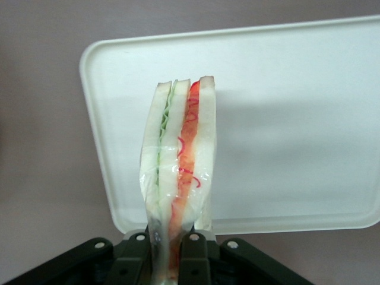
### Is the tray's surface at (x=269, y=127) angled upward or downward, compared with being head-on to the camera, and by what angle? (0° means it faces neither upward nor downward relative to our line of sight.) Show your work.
Normal (right, down, forward): x=-0.04, y=0.31, z=-0.95
Result: 15° down.

